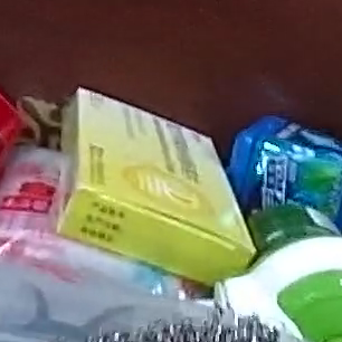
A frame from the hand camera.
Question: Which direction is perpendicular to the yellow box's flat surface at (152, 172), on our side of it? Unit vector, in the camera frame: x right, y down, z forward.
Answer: x=0.41, y=-0.86, z=-0.31

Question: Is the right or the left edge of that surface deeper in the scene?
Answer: Right

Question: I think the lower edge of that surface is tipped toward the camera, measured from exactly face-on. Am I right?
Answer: Yes

